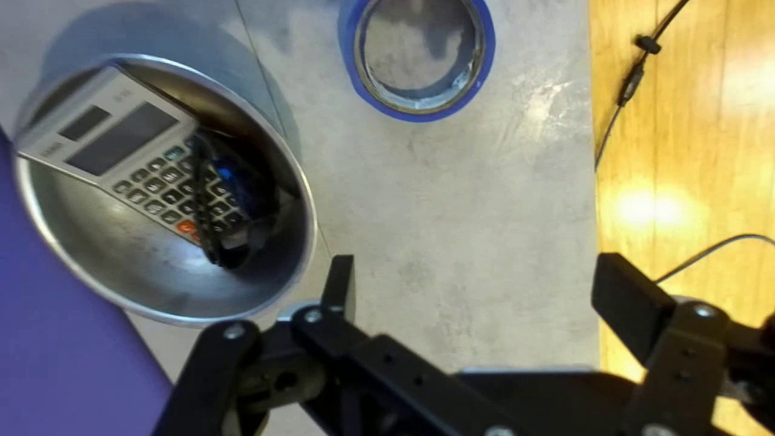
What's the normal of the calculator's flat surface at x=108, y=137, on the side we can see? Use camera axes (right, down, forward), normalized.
(0.16, 0.83, -0.54)
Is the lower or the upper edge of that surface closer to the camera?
Upper.
